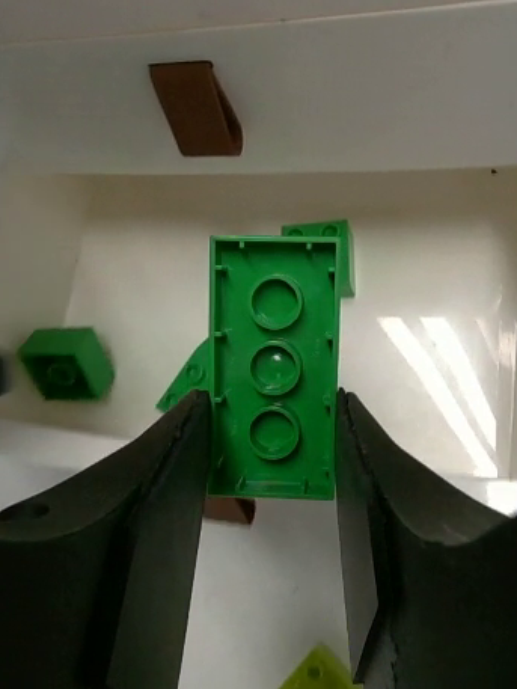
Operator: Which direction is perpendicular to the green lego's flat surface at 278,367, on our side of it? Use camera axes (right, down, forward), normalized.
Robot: [-0.12, -0.01, -0.99]
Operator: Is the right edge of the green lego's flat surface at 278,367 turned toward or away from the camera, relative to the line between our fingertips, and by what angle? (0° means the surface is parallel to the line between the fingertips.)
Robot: 3° toward the camera.
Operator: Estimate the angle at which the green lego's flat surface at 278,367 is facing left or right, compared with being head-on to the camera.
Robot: 5° left.
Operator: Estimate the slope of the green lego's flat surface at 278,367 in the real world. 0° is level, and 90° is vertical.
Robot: 17°.
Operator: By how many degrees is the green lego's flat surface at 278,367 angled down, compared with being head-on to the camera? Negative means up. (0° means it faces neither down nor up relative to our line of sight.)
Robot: 2
